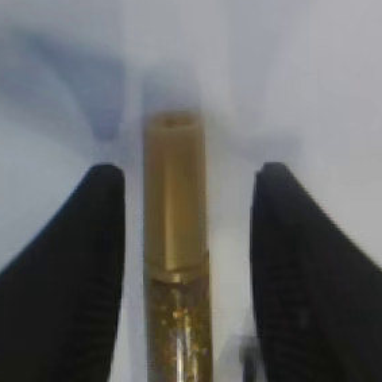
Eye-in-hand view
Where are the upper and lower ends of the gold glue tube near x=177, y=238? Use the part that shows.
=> x=173, y=111 and x=180, y=381
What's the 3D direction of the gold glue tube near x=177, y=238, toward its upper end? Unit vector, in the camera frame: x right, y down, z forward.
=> x=-0.02, y=-0.94, z=-0.35
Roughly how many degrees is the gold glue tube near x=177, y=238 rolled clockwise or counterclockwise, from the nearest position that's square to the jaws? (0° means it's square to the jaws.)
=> Counterclockwise by 2 deg
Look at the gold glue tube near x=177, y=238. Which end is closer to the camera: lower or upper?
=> Upper
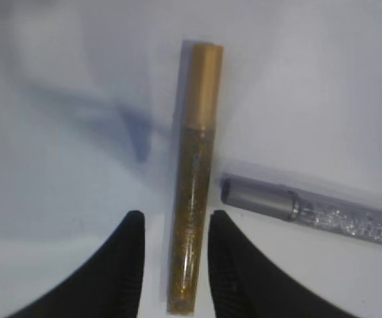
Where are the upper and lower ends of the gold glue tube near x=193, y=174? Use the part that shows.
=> x=206, y=44 and x=179, y=315
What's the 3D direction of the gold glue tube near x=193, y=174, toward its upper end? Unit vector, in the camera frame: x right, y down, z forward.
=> x=0.09, y=-0.93, z=-0.35
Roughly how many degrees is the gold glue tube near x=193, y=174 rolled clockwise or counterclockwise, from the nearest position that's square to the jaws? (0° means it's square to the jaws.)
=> Clockwise by 4 deg
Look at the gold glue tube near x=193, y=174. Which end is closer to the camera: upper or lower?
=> Upper
